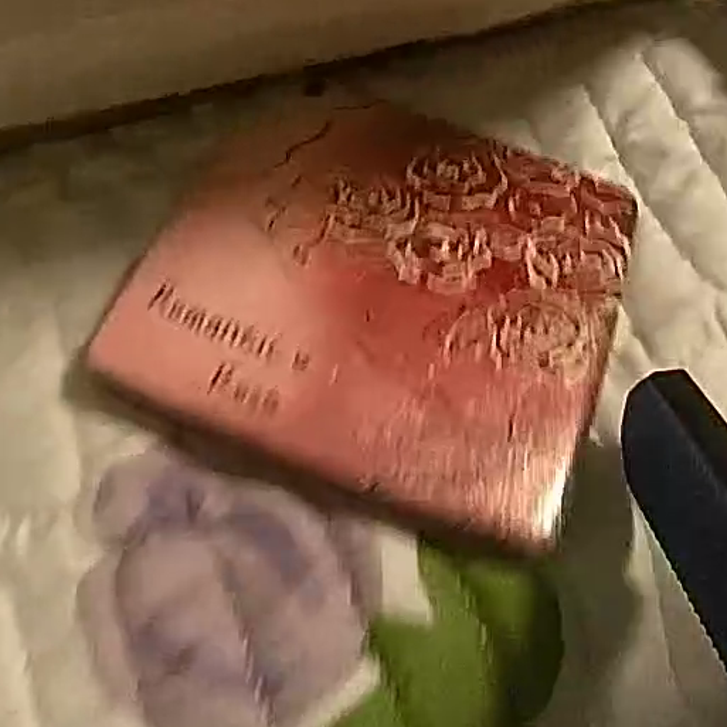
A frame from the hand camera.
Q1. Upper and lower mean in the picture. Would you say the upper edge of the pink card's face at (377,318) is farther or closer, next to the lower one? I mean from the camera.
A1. farther

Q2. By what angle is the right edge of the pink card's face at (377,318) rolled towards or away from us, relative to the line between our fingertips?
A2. away by 4 deg

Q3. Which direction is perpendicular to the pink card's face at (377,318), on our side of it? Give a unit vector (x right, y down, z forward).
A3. (0.14, -0.40, -0.91)

